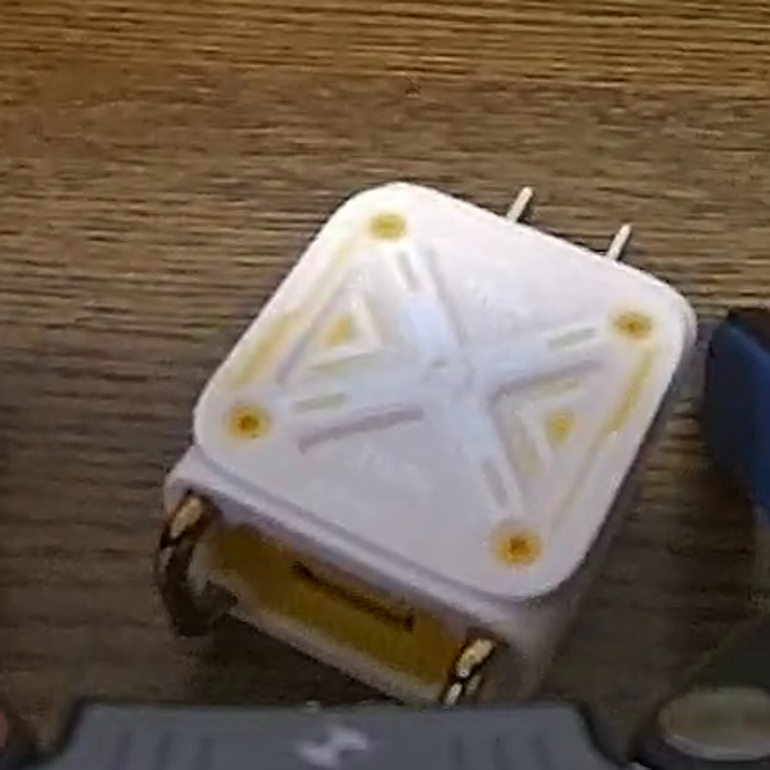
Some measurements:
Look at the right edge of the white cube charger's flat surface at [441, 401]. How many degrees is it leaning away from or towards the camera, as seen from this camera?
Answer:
away by 2°
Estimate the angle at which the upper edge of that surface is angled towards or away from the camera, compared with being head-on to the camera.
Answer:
away by 29°
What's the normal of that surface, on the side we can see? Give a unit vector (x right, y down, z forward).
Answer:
(0.00, -0.49, -0.87)
